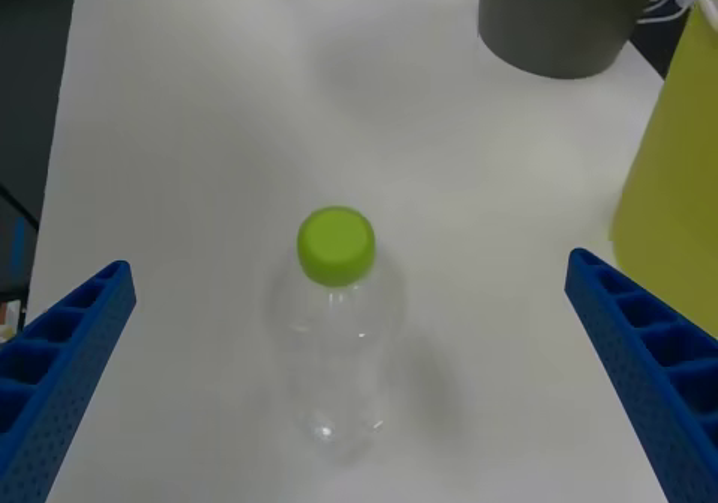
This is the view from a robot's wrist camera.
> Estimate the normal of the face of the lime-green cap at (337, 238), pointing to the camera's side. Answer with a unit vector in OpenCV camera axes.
[0.01, -0.49, -0.87]
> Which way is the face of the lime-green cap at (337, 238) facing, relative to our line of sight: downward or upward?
upward
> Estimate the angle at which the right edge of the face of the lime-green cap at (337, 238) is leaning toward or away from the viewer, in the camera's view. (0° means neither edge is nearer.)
toward the viewer by 2 degrees
